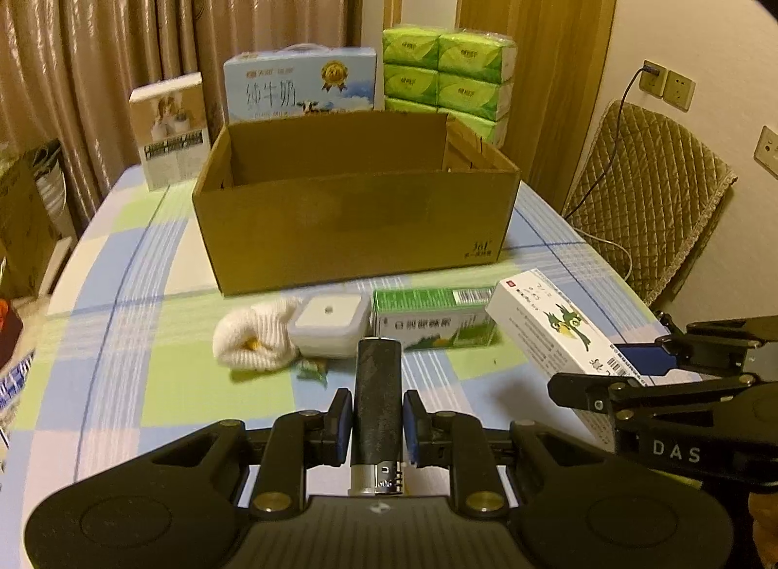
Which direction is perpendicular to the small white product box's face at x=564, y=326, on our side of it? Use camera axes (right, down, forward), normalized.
[0.14, -0.73, -0.67]
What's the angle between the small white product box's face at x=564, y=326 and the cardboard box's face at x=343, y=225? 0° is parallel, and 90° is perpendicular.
90°
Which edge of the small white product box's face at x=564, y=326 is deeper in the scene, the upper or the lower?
the upper edge
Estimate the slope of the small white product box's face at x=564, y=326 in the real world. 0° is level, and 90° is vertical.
4°
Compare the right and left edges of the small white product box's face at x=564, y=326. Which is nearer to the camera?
the left edge
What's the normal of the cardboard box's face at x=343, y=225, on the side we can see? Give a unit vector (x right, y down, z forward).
[0.24, 0.68, -0.69]
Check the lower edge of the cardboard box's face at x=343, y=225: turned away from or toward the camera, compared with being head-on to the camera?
away from the camera
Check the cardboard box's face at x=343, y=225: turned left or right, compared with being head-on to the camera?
right
